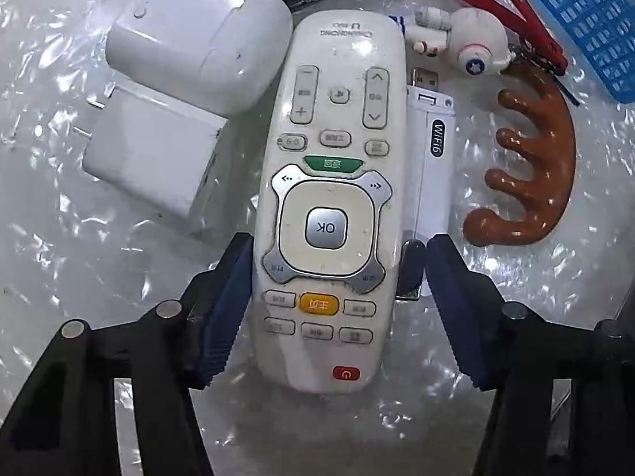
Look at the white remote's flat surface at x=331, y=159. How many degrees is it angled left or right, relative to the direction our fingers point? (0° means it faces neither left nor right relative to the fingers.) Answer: 3 degrees right
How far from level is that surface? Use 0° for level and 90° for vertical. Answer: 9 degrees
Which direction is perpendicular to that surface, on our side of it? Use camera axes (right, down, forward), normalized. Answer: x=-0.02, y=0.00, z=-1.00
